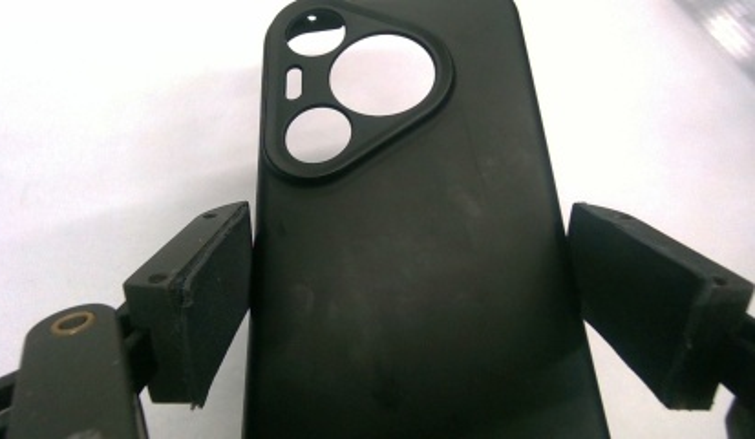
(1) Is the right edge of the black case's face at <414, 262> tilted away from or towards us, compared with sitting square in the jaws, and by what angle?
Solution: towards by 4 deg
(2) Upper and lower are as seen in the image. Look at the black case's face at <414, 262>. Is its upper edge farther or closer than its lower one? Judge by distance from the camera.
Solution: farther
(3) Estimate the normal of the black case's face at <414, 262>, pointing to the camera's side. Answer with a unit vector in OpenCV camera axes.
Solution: x=-0.04, y=-0.29, z=-0.96
